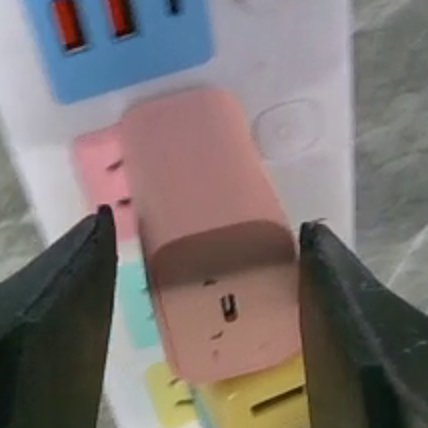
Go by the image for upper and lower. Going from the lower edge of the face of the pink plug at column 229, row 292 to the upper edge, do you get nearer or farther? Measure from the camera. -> Nearer.
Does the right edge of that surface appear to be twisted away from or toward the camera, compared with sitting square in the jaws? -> Away from the camera.
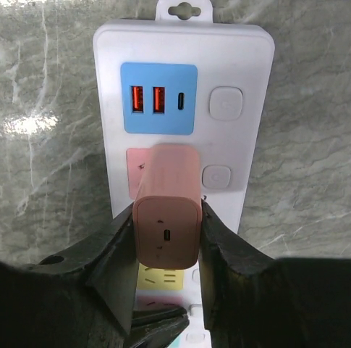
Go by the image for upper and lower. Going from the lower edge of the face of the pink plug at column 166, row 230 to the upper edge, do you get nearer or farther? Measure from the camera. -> Nearer.
